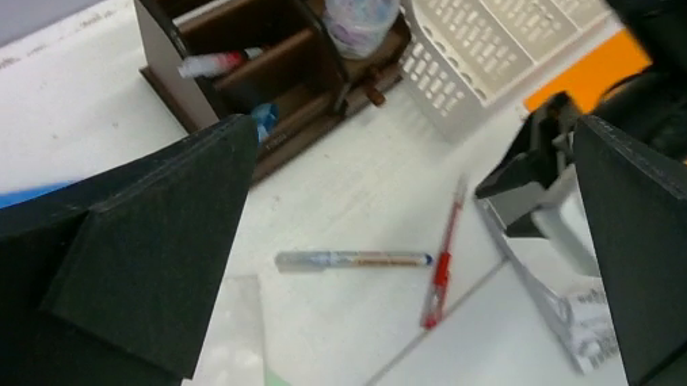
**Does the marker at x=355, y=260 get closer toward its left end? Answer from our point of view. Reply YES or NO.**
YES

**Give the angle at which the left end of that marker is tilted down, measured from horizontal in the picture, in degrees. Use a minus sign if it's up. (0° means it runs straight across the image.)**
1

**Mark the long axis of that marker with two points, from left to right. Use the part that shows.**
x=275, y=261 and x=432, y=258

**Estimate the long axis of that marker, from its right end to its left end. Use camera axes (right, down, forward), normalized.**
[-0.99, -0.04, -0.13]

